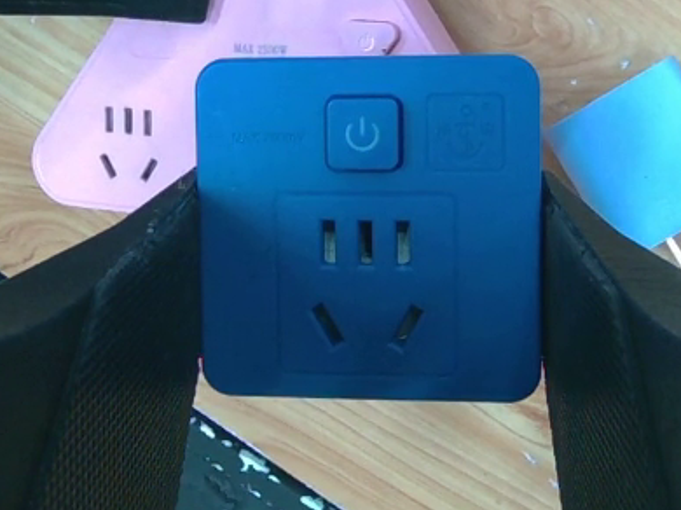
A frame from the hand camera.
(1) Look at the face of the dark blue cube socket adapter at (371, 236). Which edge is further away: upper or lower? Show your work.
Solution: Normal (right, down, forward): x=-0.16, y=0.17, z=-0.97
Result: the lower edge
